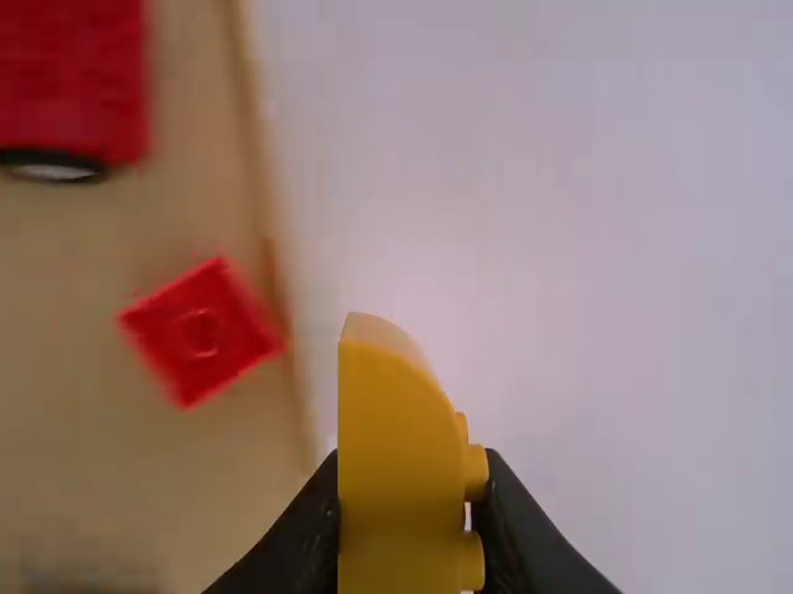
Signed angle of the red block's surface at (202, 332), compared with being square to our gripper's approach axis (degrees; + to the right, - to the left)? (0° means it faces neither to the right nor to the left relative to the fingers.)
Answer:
18
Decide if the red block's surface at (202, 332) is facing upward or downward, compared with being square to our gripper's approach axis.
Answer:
upward
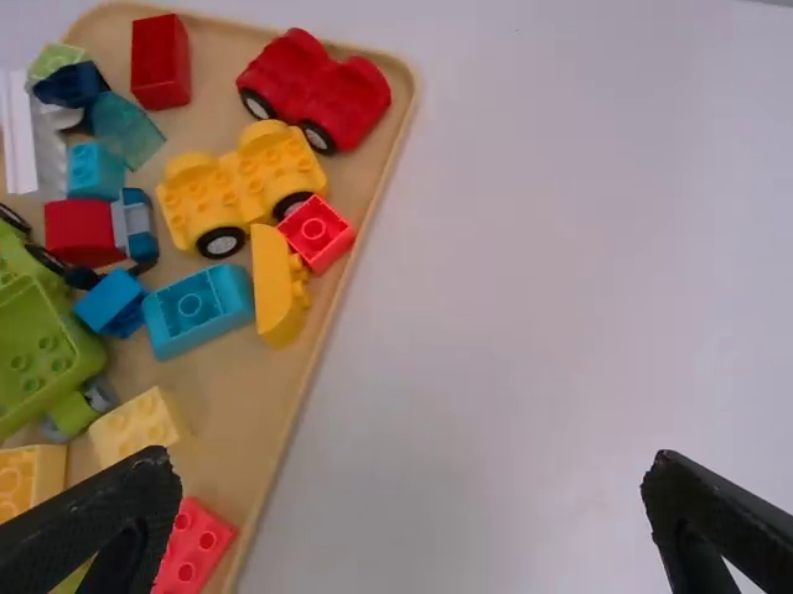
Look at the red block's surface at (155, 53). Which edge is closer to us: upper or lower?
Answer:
the lower edge
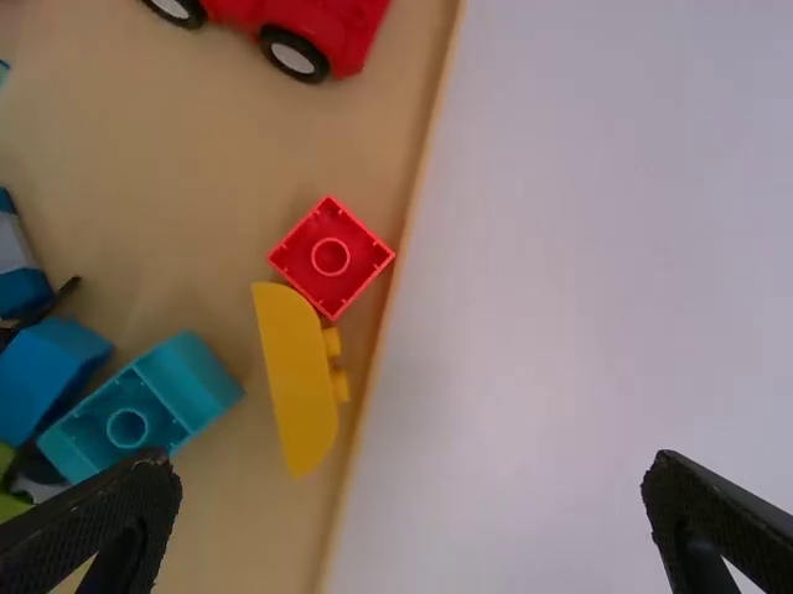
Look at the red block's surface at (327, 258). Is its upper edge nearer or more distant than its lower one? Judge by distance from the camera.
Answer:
more distant
